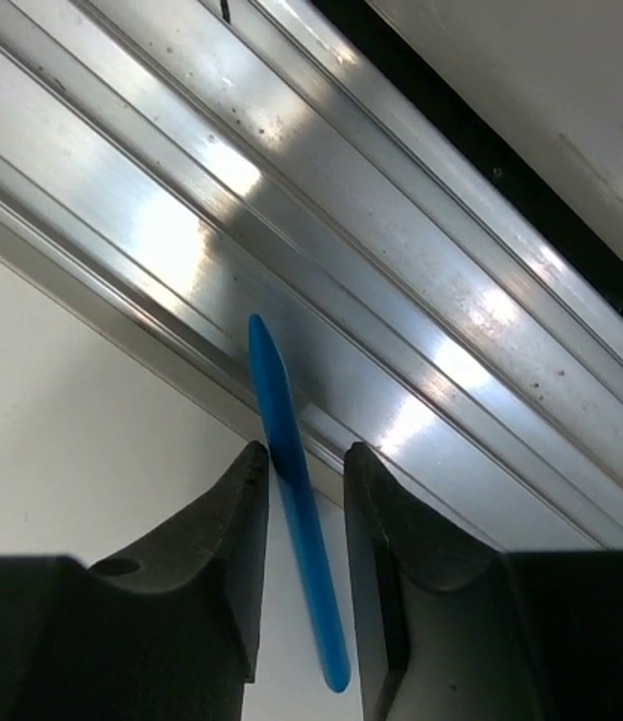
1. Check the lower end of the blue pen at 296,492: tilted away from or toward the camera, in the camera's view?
Away from the camera.
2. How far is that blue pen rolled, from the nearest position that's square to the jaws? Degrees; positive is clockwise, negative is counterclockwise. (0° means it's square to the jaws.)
-14
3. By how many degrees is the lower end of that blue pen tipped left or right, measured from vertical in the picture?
13 deg right.
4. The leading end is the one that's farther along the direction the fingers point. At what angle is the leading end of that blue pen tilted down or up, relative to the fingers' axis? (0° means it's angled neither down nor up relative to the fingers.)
52 deg up.
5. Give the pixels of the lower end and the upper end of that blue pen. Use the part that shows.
341,691 and 255,314
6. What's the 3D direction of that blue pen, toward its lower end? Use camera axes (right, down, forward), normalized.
(0.21, 0.96, 0.17)
